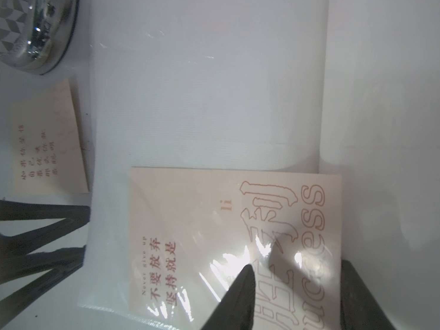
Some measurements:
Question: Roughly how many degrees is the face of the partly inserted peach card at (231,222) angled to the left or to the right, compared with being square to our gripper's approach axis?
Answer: 23° left

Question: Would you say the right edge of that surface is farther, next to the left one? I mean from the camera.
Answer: no

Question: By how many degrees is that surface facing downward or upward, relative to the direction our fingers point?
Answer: 27° up

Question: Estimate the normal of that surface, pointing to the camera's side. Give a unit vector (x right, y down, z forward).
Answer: x=-0.59, y=0.03, z=-0.81

